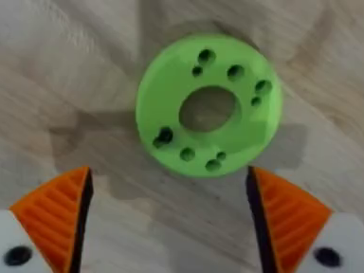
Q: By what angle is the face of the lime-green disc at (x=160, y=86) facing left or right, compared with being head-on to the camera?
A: 3 degrees right.
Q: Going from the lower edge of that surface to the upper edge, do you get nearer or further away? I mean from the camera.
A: Nearer.
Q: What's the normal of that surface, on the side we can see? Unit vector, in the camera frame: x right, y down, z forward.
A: (0.10, 0.43, -0.90)
